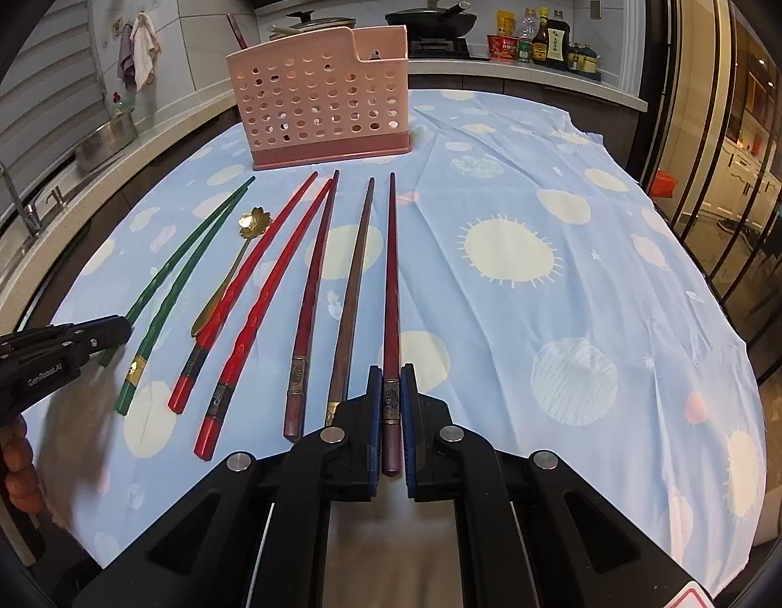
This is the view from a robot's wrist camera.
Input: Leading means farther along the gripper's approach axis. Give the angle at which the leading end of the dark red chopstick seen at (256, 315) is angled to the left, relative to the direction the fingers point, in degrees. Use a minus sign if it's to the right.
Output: -9
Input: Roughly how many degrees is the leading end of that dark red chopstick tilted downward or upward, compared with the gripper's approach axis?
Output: 35° upward
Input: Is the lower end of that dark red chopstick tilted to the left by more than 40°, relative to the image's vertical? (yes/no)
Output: no
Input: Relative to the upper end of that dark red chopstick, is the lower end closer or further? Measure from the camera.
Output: closer
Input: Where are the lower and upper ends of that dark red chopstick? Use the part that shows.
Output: (201, 458) and (332, 178)
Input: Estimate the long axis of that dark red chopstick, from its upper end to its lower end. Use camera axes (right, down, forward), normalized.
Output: x=-0.14, y=0.77, z=-0.63
